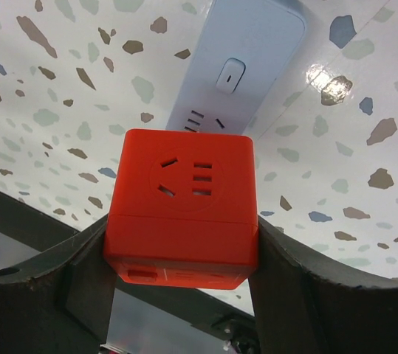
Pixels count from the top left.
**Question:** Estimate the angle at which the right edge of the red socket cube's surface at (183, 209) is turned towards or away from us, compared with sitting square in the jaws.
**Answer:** Away by 2°

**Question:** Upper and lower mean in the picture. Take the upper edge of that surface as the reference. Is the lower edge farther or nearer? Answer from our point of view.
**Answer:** Nearer

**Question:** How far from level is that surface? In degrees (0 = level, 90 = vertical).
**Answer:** 72°

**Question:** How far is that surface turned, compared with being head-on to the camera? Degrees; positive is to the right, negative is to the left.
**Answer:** 2

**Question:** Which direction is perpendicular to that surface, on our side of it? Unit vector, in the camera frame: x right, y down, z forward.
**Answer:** [0.07, -0.44, -0.90]

